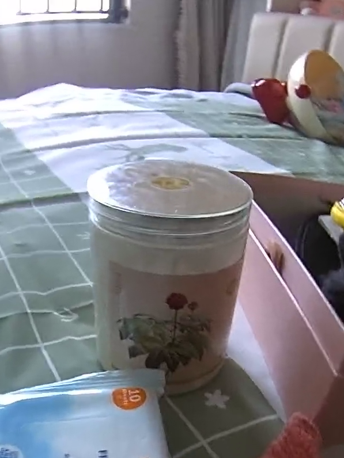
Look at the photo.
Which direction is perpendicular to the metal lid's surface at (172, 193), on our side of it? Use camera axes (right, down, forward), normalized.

[0.06, -0.88, -0.48]

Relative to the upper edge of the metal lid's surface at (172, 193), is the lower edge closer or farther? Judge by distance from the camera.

closer

